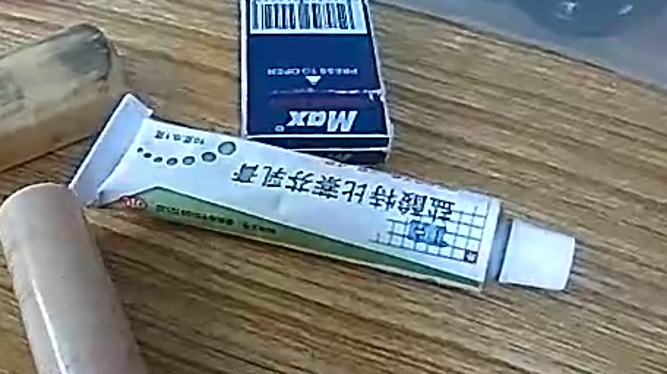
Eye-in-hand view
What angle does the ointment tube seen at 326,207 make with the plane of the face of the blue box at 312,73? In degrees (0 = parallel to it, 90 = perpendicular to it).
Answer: 1°
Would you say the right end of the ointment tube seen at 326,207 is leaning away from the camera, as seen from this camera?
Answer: No
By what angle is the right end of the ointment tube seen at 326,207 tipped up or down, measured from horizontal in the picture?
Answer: 14° down
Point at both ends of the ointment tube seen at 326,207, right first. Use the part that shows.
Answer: 570,270 and 80,146
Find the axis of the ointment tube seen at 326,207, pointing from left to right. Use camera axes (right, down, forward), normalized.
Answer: x=0.96, y=0.24, z=-0.14
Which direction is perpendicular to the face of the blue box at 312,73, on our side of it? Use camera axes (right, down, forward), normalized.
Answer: x=0.05, y=-0.68, z=-0.73
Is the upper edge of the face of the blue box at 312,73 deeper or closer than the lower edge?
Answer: Deeper
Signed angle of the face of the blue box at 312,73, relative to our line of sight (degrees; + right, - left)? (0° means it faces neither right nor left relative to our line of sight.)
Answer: 2
